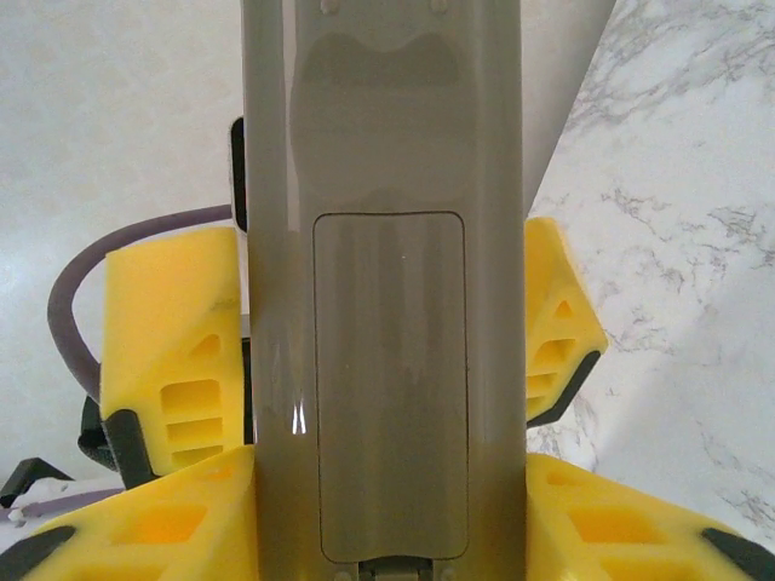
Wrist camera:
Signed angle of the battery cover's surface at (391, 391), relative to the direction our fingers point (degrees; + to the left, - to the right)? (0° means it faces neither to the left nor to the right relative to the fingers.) -4
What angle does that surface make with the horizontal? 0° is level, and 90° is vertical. 80 deg
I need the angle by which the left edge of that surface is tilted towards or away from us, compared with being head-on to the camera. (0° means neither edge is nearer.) towards by 4 deg
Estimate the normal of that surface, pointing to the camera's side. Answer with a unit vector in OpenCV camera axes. [0.06, 0.00, -1.00]
